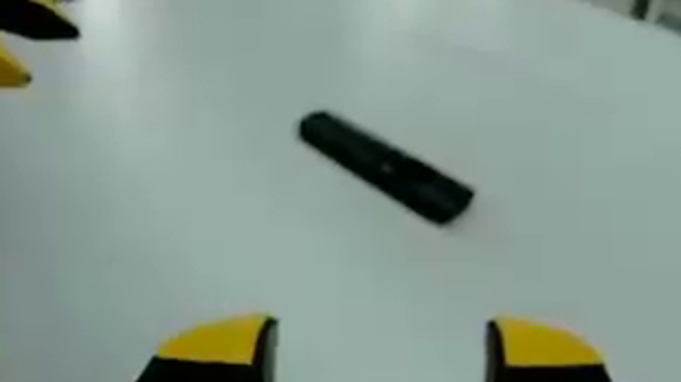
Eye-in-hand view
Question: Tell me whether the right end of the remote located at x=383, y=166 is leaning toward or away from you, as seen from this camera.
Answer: Toward

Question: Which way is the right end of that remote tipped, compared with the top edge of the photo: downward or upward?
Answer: Down

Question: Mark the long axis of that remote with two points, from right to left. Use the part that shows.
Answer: x=466, y=212 and x=301, y=119

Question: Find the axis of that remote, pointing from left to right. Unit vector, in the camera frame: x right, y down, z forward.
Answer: [0.70, 0.46, -0.54]

